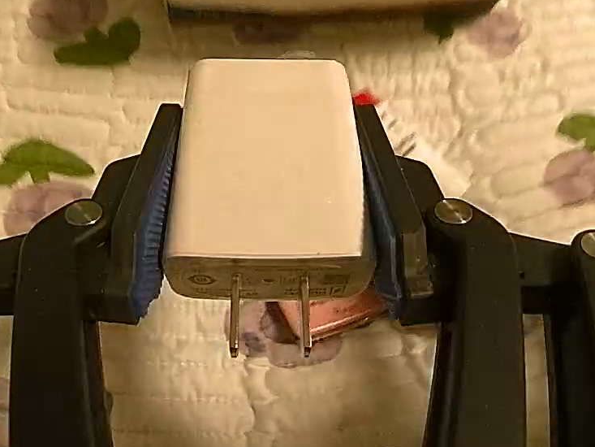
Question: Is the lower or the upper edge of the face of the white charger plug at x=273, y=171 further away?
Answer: The upper edge.

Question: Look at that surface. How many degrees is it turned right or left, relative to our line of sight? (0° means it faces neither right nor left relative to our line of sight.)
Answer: Right by 1°.

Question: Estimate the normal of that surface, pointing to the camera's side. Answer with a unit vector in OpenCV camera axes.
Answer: [0.06, -0.47, -0.88]

